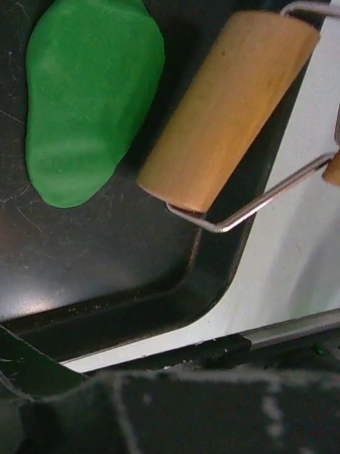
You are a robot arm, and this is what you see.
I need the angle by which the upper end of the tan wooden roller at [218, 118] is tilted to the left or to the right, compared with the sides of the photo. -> Right by 31°.
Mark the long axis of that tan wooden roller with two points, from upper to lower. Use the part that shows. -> [281, 14] and [168, 203]
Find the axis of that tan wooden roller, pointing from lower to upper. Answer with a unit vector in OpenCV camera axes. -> [0.45, -0.86, -0.23]
